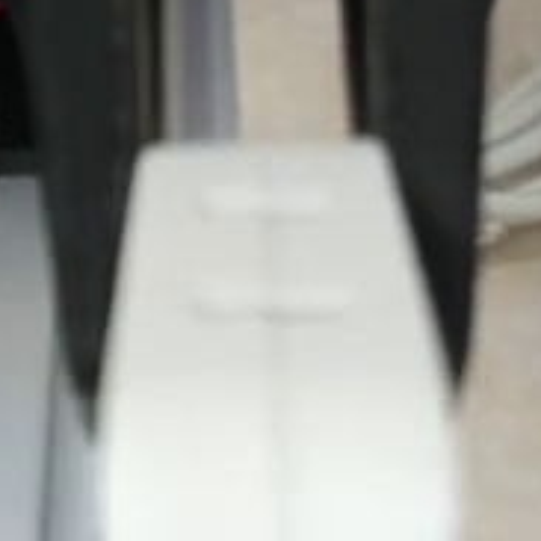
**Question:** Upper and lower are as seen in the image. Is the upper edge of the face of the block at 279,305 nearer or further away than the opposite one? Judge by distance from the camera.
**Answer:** Further away.

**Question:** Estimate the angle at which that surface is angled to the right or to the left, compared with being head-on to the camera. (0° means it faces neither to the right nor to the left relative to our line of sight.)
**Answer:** To the right by 2°.

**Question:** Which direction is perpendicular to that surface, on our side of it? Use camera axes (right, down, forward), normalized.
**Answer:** (0.02, -0.88, -0.48)

